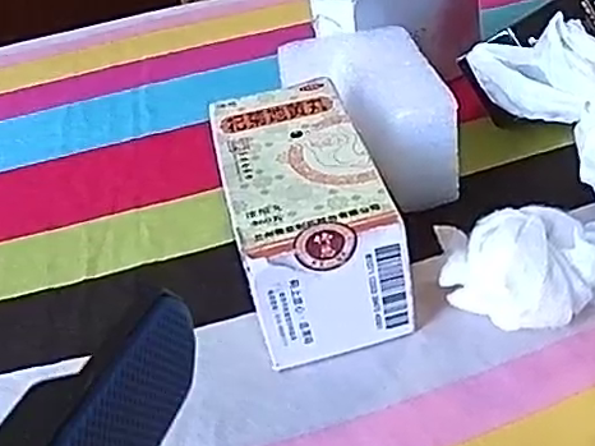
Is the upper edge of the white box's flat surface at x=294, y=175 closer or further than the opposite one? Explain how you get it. Normal (right, down, forward): x=-0.16, y=-0.76, z=-0.63
Result: Further
